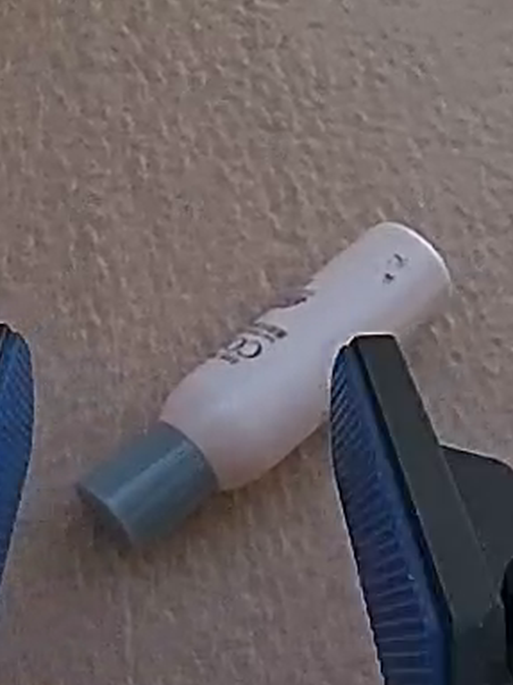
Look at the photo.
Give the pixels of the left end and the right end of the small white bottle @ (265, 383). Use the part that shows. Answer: (107, 529) and (418, 232)
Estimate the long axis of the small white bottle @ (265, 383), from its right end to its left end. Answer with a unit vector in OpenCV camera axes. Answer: [-0.68, 0.64, -0.34]
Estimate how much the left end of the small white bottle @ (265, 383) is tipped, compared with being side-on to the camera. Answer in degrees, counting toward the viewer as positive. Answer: 20
